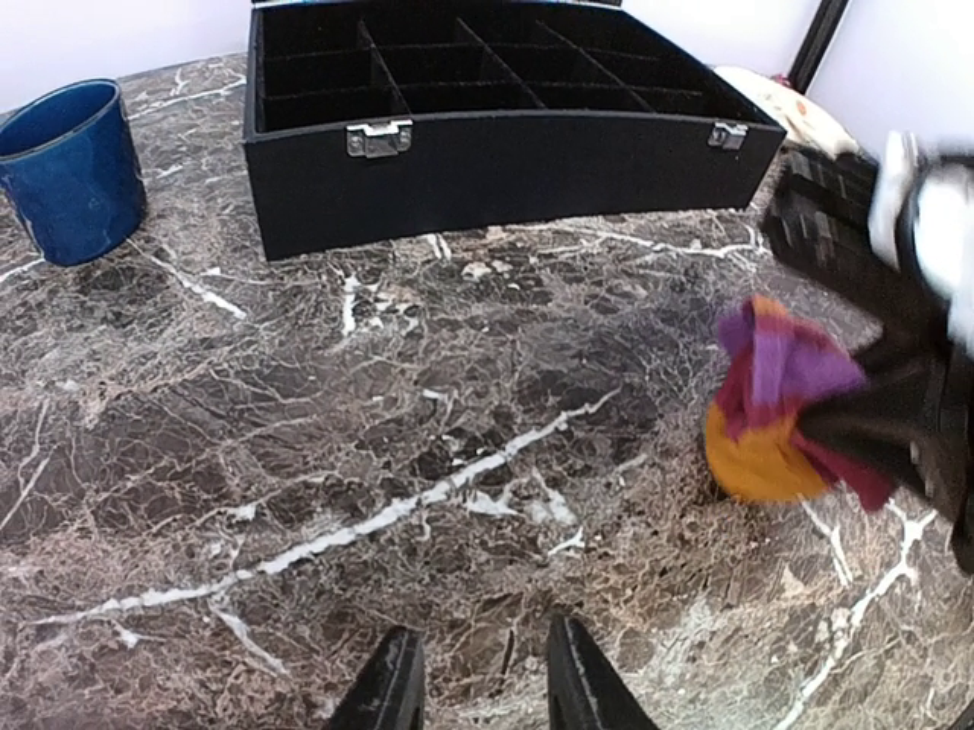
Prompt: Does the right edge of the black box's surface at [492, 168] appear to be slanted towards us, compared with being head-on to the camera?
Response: No.

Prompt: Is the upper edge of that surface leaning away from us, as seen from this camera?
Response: No.

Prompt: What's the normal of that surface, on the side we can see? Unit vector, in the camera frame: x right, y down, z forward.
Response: [0.33, 0.80, -0.50]

